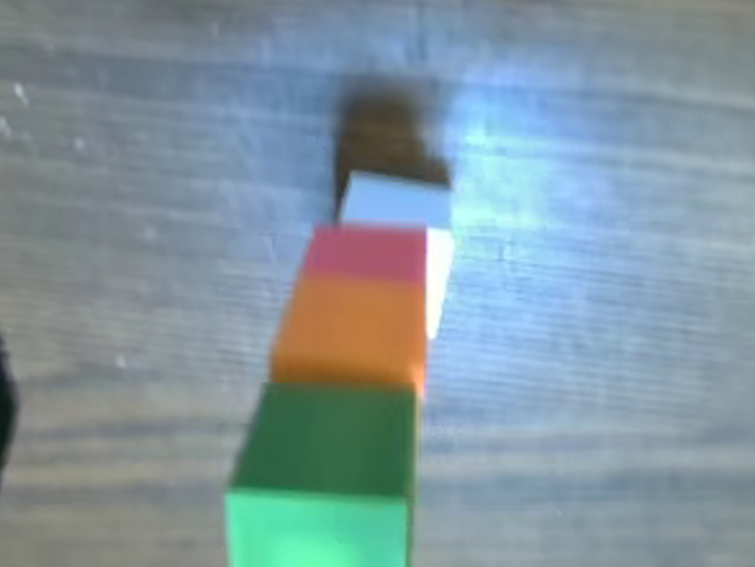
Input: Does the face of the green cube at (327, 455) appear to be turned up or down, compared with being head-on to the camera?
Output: Up.
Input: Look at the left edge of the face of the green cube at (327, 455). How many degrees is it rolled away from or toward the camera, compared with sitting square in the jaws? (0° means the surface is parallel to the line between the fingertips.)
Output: 3° away.
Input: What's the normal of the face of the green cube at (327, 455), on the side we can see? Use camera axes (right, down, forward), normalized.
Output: [-0.03, -0.82, -0.57]
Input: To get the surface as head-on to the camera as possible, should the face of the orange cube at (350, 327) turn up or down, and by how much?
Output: Turn it 55° down.
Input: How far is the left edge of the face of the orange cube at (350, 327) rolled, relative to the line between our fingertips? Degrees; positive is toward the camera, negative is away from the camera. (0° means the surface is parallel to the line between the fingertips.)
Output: 0
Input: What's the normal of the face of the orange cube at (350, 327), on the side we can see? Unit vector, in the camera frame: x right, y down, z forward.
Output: [0.02, -0.85, -0.53]
